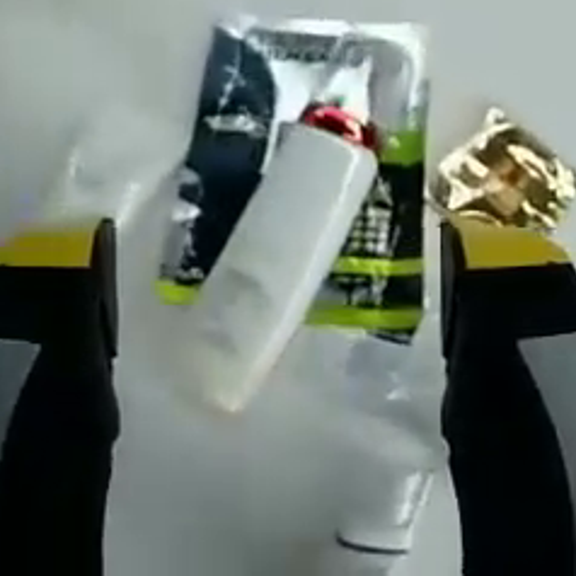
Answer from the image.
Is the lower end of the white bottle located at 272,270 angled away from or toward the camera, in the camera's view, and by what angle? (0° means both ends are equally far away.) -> 2° toward the camera
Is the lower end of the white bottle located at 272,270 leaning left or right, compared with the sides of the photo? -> left
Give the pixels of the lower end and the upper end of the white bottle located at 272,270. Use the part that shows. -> 202,400 and 336,135
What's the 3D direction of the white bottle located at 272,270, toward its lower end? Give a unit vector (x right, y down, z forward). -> x=-0.42, y=0.91, z=-0.02
